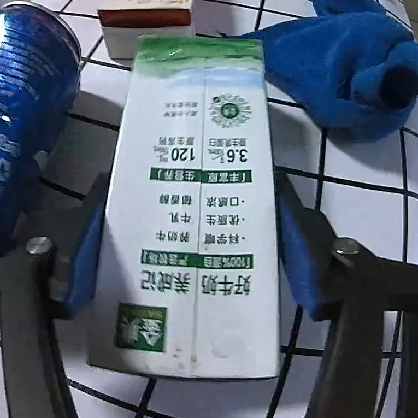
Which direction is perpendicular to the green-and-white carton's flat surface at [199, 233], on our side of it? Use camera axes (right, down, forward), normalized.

x=0.03, y=-0.34, z=-0.94

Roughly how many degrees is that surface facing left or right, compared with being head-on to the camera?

0°.

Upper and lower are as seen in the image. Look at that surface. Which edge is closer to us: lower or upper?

Lower.

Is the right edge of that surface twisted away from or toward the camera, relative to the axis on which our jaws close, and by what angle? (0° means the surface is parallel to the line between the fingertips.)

Toward by 1°.

